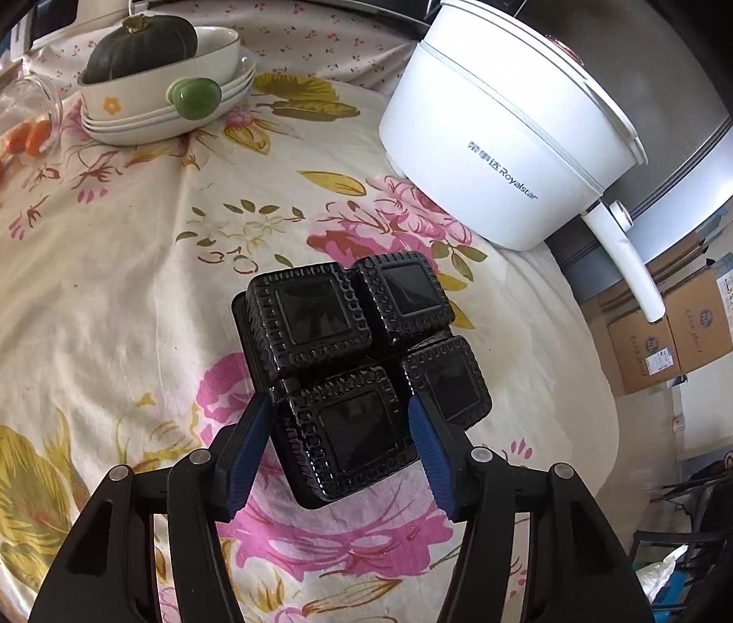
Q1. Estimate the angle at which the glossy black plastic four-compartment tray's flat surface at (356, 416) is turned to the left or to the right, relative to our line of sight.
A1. 21° right

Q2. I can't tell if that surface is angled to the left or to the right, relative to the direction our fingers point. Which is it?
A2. Right

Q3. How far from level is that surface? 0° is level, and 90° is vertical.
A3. 1°

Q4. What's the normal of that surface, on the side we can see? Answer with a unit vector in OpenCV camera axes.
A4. [0.38, -0.38, -0.84]

